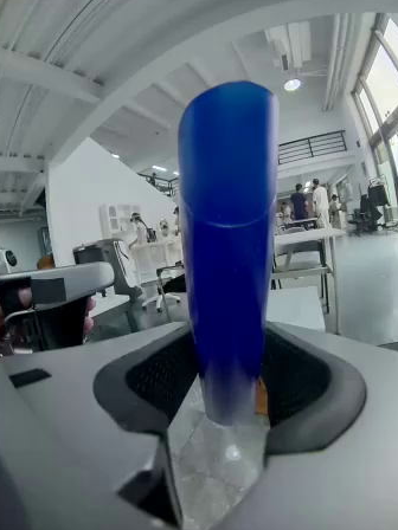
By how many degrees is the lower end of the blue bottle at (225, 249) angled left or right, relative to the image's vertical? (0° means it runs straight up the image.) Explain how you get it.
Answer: Ends: lower (225, 423); upper (229, 81)
Result: 1° left
